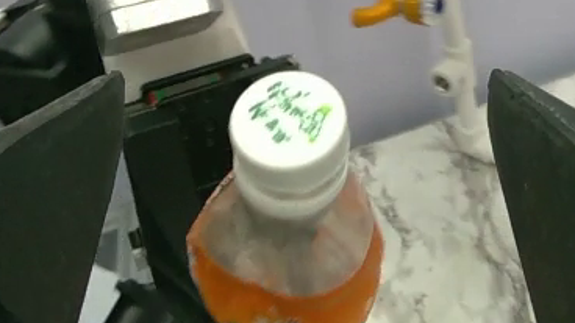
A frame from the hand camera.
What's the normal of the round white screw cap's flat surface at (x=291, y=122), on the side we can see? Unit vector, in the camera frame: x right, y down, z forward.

[-0.09, -0.54, -0.84]

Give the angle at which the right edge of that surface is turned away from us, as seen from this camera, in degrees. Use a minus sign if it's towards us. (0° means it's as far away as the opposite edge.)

-6

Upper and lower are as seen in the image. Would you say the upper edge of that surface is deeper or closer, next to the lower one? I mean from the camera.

Deeper.

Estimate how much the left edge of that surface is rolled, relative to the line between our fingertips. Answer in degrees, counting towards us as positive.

-1

